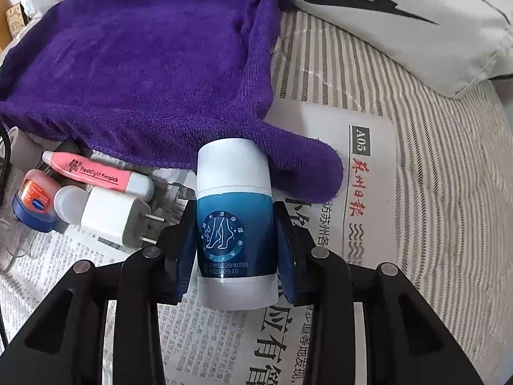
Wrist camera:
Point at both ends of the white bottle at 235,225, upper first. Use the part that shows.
232,138 and 237,310

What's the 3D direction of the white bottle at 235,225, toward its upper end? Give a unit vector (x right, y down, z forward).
(-0.06, -0.95, 0.32)

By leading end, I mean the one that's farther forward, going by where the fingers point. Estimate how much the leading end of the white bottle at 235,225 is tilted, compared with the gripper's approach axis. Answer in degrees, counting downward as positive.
-45

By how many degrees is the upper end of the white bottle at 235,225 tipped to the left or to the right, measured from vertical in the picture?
To the left by 2 degrees.

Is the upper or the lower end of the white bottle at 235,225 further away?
The upper end.

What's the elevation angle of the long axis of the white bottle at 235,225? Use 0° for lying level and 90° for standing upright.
2 degrees.

